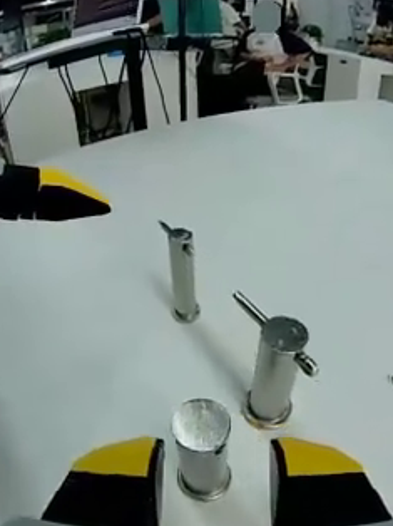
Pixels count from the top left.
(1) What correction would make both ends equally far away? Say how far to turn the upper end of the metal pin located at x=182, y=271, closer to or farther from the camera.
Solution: Turn it 40° farther from the camera.
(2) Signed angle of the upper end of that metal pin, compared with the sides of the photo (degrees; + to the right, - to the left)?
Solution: -4
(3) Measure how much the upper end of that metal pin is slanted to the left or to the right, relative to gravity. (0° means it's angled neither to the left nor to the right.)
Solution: 0°.
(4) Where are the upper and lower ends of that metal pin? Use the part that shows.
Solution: x=178, y=220 and x=186, y=322
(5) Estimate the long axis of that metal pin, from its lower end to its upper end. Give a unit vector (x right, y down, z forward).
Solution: x=-0.03, y=-0.79, z=-0.62
